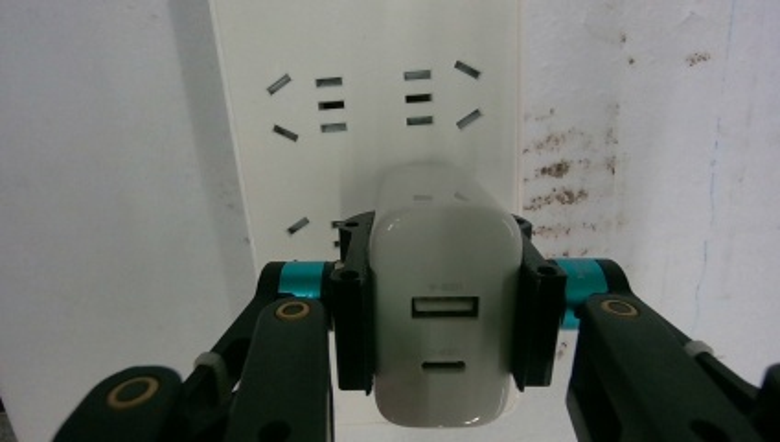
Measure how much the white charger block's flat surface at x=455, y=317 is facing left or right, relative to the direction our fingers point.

0°

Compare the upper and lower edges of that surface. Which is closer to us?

upper

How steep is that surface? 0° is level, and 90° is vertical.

0°

